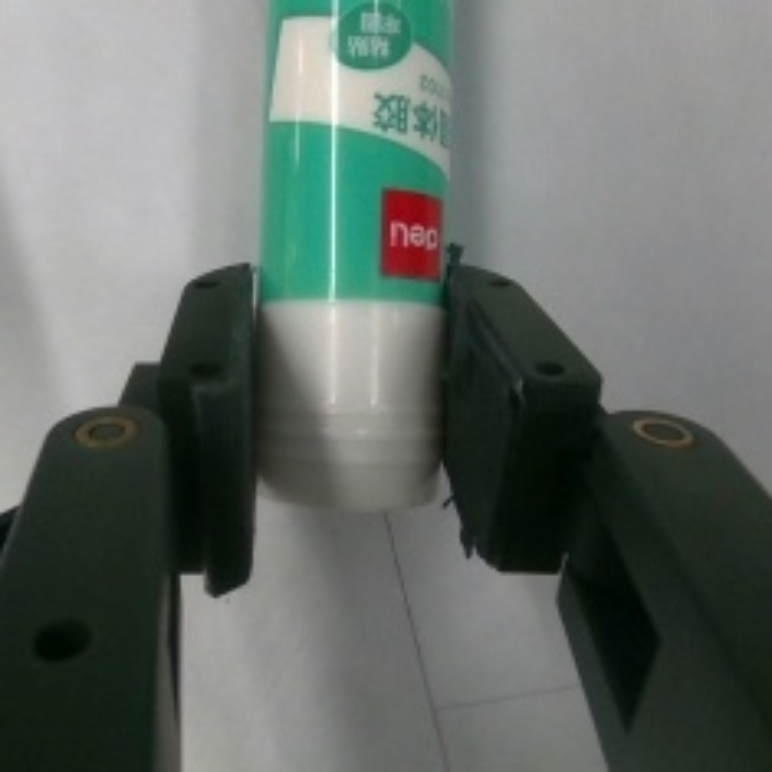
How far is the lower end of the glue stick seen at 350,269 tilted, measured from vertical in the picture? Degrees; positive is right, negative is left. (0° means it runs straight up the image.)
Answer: -2
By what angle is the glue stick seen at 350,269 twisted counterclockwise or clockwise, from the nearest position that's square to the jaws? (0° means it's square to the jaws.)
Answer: 2 degrees clockwise.
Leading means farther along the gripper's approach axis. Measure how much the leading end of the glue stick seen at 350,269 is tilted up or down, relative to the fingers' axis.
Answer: 74 degrees up.
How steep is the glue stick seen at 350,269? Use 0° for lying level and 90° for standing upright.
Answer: 2 degrees.
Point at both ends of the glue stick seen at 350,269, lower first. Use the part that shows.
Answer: 340,509 and 360,0
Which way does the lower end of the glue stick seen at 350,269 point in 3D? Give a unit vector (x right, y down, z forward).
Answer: [-0.04, 1.00, 0.01]
